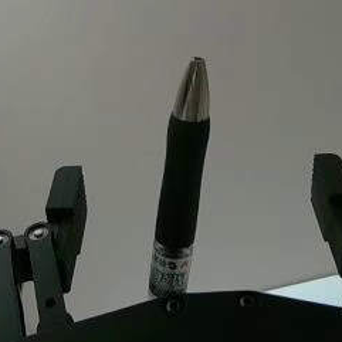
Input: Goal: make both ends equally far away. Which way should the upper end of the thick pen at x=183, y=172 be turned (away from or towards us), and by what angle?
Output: turn it 29° away from us
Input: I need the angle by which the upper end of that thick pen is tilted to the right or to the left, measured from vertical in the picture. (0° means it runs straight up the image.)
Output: 8° right
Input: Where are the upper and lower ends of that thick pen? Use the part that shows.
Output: x=199, y=57 and x=165, y=299
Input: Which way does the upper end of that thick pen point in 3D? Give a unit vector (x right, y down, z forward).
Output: x=0.12, y=-0.88, z=-0.46
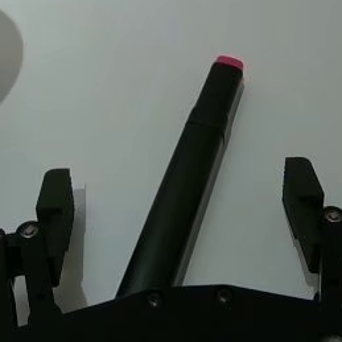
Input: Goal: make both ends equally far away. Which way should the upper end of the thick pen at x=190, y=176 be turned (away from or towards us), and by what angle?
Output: turn it 29° towards us
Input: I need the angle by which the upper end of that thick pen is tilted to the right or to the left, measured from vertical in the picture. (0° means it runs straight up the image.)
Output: 21° right
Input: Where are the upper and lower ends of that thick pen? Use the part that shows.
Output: x=235, y=59 and x=140, y=307
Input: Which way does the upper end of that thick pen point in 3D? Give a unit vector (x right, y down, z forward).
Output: x=0.35, y=-0.82, z=0.45
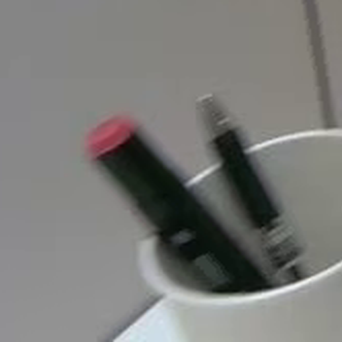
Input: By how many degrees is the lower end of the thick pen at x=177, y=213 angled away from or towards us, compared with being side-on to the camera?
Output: 31° away
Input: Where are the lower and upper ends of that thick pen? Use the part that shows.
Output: x=253, y=302 and x=100, y=124
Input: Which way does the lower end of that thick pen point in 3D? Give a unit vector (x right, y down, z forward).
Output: x=0.55, y=0.68, z=0.48
